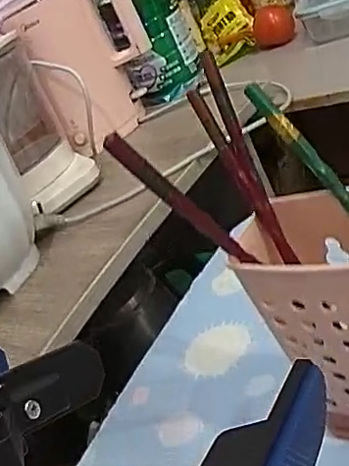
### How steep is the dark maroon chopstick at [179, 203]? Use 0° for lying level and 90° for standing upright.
70 deg.

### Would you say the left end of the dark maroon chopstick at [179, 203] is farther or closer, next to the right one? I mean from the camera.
Closer.

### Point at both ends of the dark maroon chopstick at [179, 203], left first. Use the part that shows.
[105, 137] and [256, 267]

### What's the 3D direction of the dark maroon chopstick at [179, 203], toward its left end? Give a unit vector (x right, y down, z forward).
x=-0.68, y=-0.52, z=-0.51

